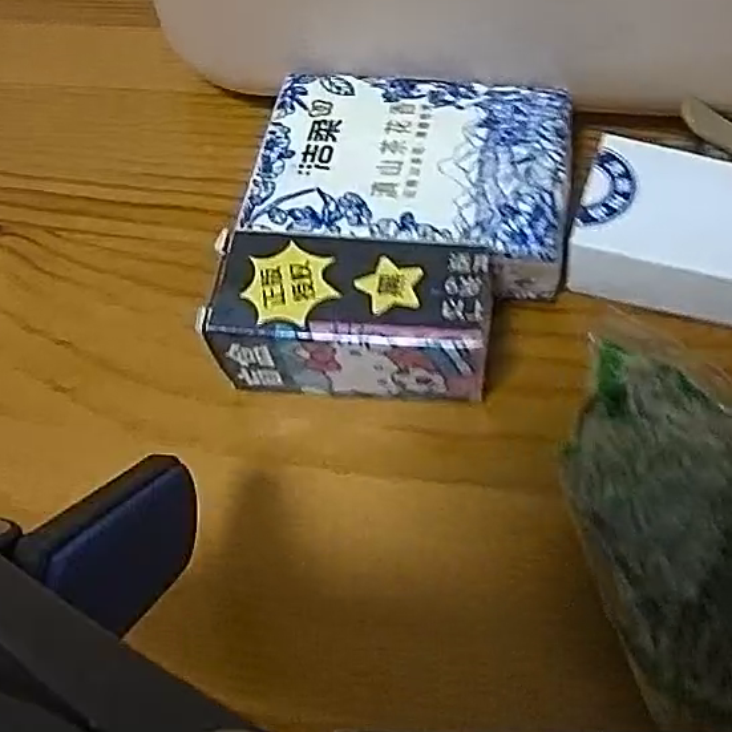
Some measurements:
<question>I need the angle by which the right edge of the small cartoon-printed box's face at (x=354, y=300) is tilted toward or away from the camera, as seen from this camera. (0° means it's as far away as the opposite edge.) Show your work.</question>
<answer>Normal (right, down, forward): [-0.12, -0.52, -0.85]
Result: 9° toward</answer>
